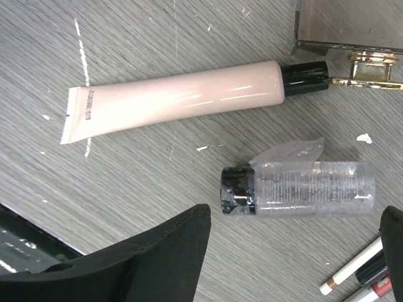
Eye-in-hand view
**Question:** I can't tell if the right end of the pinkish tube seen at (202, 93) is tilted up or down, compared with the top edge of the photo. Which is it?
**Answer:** Up

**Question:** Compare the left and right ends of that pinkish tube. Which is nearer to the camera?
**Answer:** The right end

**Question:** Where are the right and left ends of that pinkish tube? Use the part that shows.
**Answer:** (327, 71) and (52, 120)

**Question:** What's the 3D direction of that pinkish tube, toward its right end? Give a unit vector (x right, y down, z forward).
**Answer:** x=0.94, y=-0.19, z=-0.27

